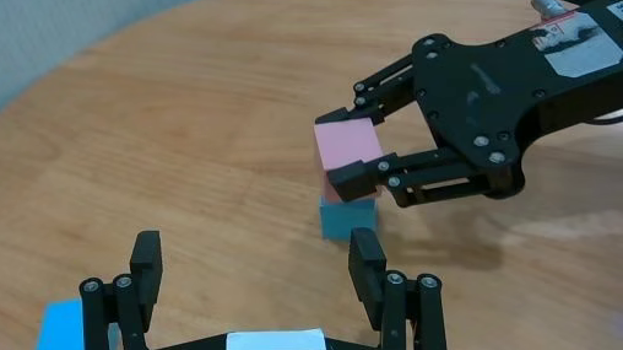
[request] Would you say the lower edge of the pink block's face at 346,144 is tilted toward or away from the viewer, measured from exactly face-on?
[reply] Toward.
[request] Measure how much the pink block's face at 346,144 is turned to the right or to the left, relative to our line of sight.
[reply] Left by 7 deg.
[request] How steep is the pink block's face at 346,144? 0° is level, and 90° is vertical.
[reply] 7 deg.
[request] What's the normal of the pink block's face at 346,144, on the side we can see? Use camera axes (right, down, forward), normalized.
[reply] [-0.14, -0.59, -0.80]
